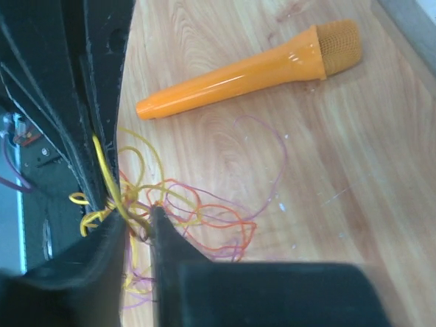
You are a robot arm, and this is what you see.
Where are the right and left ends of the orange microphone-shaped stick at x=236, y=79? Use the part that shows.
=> x=359, y=38 and x=137, y=112
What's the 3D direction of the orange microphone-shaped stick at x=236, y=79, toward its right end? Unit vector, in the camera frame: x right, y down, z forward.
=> (0.91, -0.17, -0.38)
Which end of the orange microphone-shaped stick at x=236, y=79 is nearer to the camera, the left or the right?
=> right
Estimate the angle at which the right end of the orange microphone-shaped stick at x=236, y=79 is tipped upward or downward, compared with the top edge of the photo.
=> 18° up
